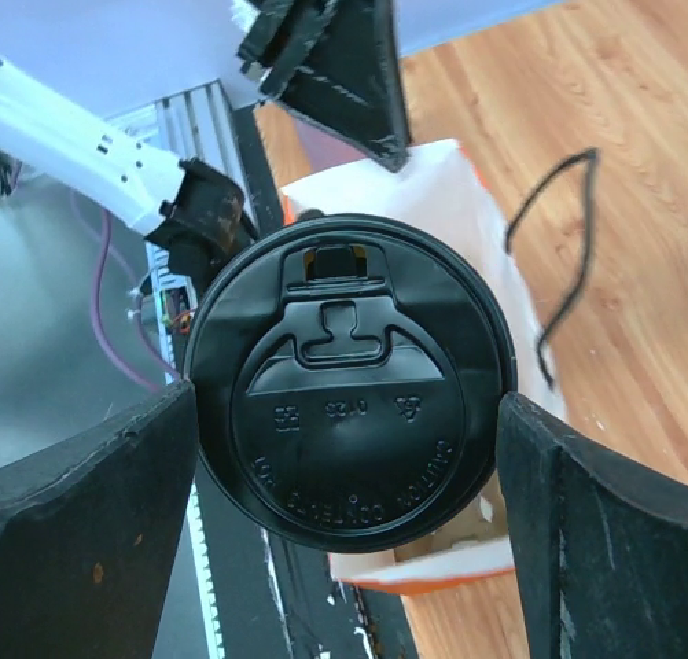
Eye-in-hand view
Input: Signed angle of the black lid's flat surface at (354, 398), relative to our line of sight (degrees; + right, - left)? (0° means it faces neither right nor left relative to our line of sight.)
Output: -3
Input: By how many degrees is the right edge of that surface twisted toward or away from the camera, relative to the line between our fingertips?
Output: 0°.
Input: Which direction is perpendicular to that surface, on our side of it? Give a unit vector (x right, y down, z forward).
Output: (-0.06, 0.04, -1.00)
